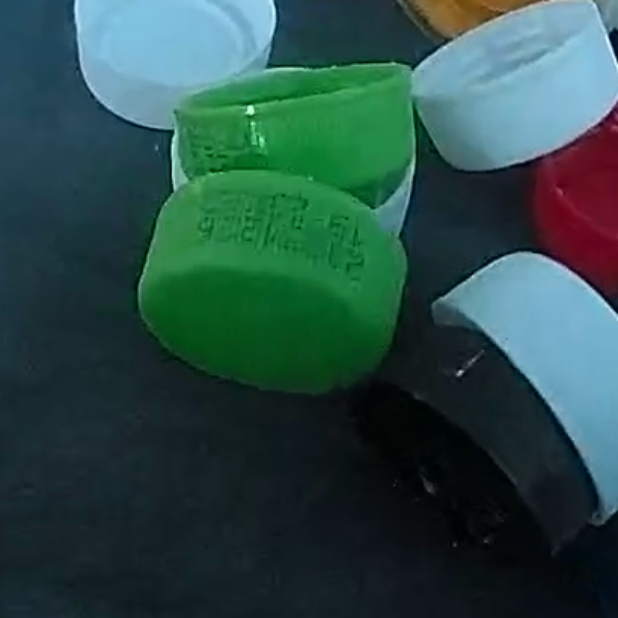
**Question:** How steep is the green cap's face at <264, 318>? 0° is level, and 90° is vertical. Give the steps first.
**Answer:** Normal (right, down, forward): x=-0.17, y=0.73, z=-0.66
Up: x=0.10, y=-0.44, z=-0.89
Result: 75 degrees

